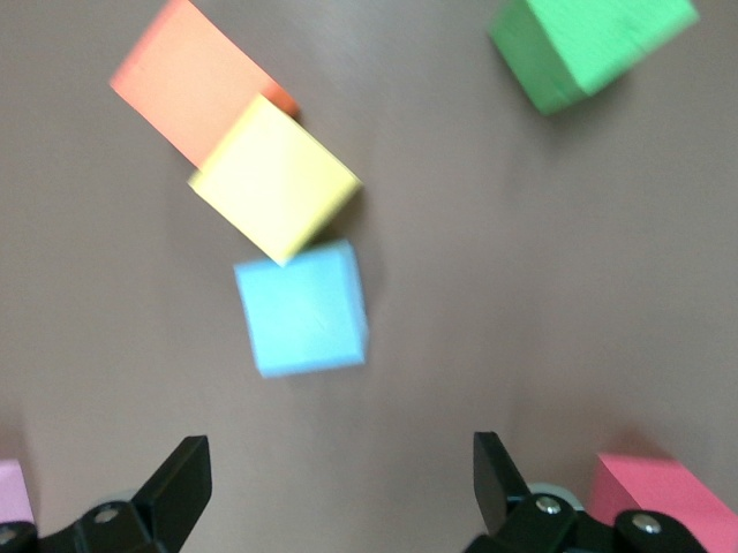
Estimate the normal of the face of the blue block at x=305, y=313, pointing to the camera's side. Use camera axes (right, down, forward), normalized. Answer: x=0.01, y=0.12, z=-0.99
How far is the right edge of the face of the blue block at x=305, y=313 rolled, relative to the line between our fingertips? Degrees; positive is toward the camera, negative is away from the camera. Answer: 0
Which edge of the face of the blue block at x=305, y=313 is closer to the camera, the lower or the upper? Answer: the upper edge
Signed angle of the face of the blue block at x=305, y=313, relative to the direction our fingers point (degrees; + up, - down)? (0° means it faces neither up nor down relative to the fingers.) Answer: 0
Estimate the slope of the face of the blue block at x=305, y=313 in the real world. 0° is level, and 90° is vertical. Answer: 5°
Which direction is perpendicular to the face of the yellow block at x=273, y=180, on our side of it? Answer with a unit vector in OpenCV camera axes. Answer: x=-0.02, y=0.20, z=-0.98
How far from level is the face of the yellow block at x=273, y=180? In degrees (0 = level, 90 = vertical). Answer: 1°
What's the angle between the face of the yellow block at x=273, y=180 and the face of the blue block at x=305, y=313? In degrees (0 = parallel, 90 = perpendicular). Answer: 5°
